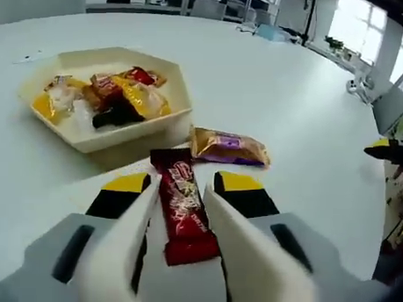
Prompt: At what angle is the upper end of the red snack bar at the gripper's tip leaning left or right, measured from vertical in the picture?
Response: Left by 10 degrees.

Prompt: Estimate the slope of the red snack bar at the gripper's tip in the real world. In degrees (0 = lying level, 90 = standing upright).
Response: 3 degrees.

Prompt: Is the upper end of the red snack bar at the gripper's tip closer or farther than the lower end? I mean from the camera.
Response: Farther.

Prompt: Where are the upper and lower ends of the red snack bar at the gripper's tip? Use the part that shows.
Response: (173, 147) and (194, 263)

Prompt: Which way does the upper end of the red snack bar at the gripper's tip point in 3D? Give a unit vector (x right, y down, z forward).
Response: x=-0.23, y=-0.79, z=0.58

